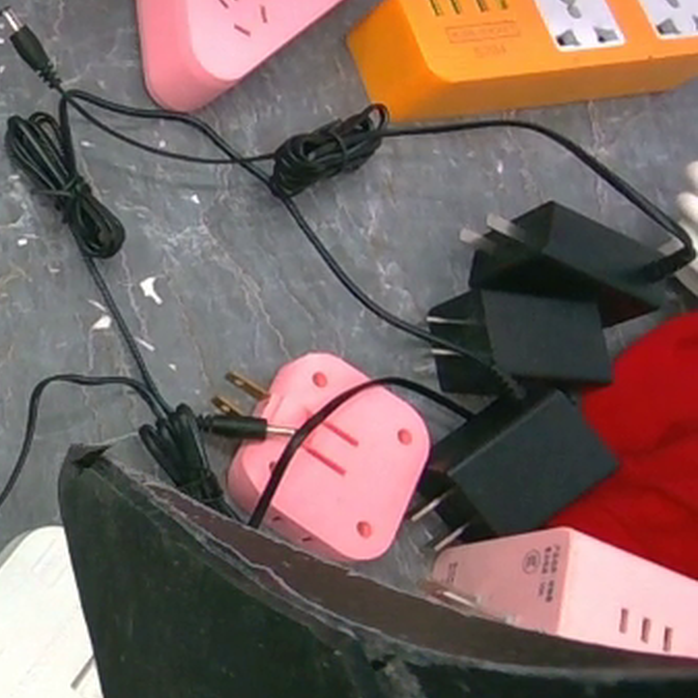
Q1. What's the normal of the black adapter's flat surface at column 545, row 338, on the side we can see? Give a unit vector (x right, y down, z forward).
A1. (0.62, -0.30, -0.73)

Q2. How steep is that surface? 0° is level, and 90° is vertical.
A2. 1 deg.

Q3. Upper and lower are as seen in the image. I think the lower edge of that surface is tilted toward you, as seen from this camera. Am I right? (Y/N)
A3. Y

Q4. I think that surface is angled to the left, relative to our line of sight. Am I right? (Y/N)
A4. N

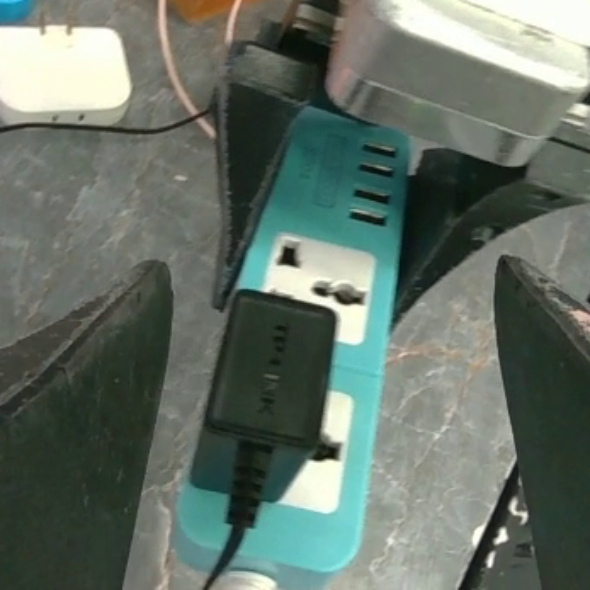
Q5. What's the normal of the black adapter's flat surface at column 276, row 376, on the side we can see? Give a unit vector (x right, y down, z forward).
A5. (0.16, -0.37, -0.92)

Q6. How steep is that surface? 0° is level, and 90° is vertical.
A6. 10 deg.

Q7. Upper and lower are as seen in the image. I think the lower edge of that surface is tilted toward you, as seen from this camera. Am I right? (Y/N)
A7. Y

